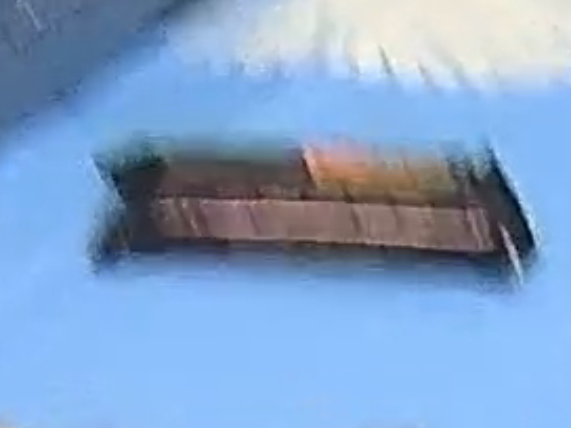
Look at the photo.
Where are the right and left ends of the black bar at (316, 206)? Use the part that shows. (538, 220) and (94, 199)
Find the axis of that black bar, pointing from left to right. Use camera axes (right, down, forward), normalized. x=0.99, y=0.04, z=0.14
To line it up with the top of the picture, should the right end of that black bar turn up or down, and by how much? turn it up by 3 degrees
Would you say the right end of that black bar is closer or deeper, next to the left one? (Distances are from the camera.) deeper
